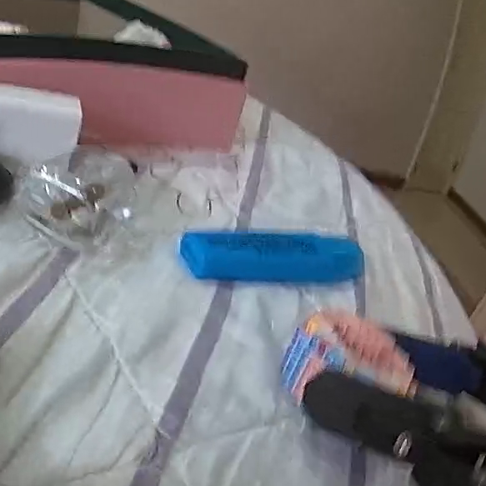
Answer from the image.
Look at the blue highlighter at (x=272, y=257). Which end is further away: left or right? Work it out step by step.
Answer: Ends: right (x=363, y=261); left (x=179, y=256)
Axis, left to right (right, down, forward): [0.81, 0.00, 0.59]
Result: right
